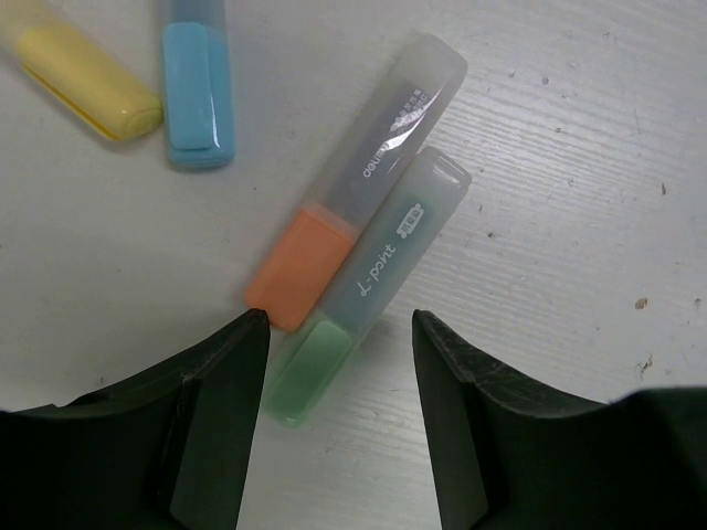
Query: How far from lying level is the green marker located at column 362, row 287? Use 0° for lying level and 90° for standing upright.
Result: 0°
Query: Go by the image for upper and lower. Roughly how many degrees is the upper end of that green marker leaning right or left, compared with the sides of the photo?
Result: 35° right
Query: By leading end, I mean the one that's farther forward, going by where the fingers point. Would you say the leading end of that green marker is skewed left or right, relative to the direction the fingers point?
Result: right
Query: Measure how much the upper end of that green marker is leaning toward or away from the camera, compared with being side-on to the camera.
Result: 4° toward the camera
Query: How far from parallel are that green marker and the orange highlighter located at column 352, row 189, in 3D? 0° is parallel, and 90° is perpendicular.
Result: 7°
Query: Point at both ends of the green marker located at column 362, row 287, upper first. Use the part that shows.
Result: column 451, row 159 and column 272, row 416
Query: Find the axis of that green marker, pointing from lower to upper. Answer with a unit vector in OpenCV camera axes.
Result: (0.57, -0.82, -0.04)
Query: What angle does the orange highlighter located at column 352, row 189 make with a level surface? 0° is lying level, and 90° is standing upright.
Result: 7°
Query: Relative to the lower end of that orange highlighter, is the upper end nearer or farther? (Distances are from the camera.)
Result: farther
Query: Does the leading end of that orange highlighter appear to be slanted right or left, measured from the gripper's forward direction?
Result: right
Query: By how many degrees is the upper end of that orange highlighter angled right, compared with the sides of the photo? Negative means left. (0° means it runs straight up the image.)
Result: 34
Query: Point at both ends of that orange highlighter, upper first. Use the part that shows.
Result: column 448, row 46 and column 265, row 320
